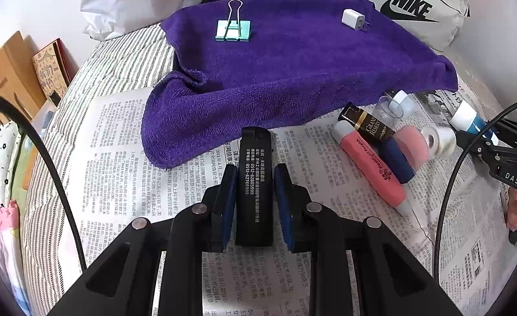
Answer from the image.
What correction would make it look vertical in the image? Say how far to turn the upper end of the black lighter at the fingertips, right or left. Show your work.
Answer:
Ends: upper 256,126; lower 252,246
Result: turn it left by 2°
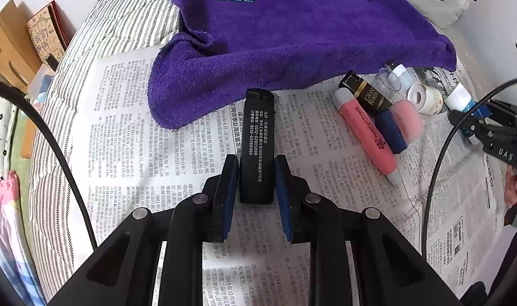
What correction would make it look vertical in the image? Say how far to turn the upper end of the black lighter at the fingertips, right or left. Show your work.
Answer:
Ends: upper 258,88; lower 257,204
Result: turn it left by 1°
